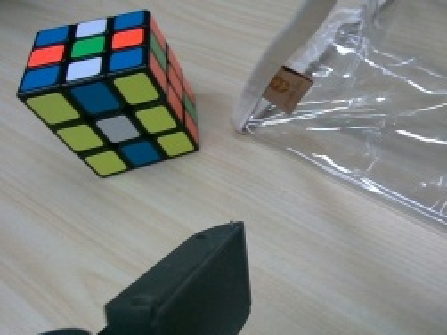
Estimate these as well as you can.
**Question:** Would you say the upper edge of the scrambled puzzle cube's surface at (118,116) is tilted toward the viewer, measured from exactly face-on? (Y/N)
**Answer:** Y

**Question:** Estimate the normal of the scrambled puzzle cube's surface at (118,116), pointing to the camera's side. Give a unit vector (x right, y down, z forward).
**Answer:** [0.07, 0.69, -0.72]

